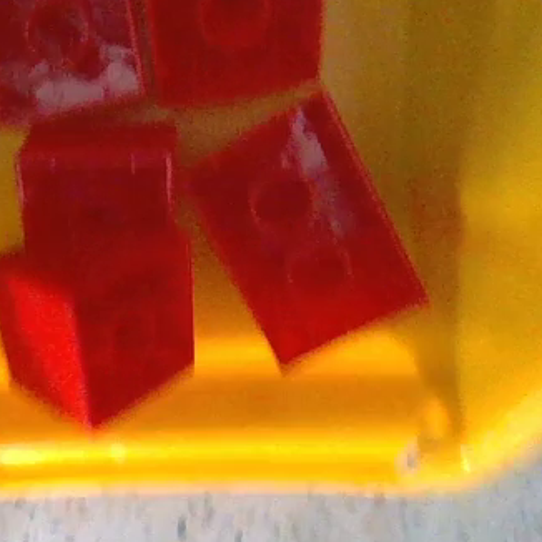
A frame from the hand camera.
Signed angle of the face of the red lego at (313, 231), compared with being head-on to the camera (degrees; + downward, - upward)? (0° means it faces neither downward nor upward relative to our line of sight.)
7
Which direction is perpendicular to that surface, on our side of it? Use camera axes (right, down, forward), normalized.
(0.11, 0.18, -0.98)
